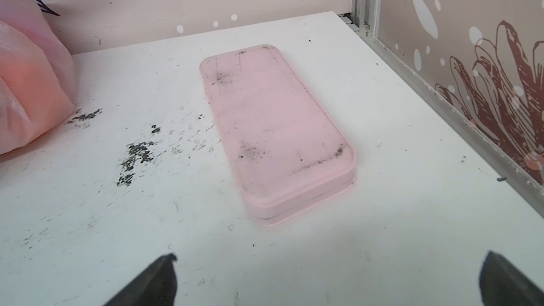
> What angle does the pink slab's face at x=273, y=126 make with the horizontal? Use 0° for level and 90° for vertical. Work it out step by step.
Normal (right, down, forward): [-0.11, -0.69, -0.72]
Up: [-0.11, -0.69, -0.72]
Result: 0°
